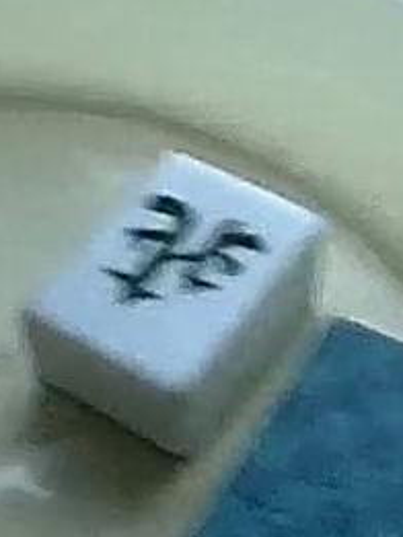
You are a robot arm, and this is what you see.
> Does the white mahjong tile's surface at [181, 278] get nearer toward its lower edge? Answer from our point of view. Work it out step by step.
Normal (right, down, forward): (-0.04, -0.60, -0.80)
Result: Yep.
